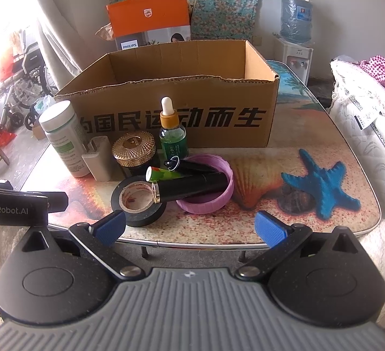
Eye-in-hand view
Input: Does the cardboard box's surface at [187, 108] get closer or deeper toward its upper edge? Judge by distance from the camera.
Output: closer
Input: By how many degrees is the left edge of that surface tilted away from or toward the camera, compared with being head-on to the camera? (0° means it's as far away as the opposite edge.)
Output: away from the camera by 5 degrees
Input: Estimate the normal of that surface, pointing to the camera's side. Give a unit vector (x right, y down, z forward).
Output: (-0.06, 0.80, -0.60)
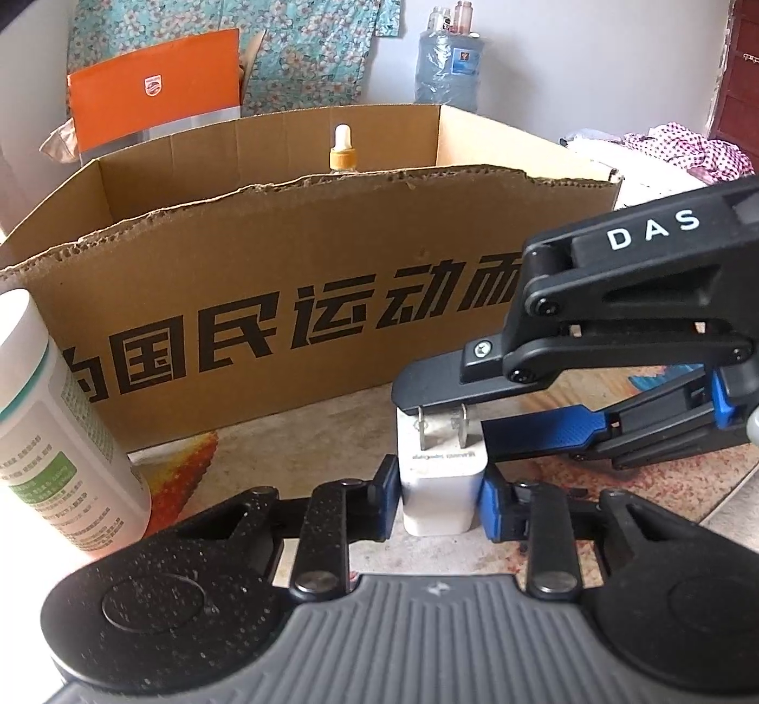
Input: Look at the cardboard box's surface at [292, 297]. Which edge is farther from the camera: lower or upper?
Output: the lower edge
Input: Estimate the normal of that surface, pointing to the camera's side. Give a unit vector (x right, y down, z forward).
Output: (0.34, 0.65, -0.68)
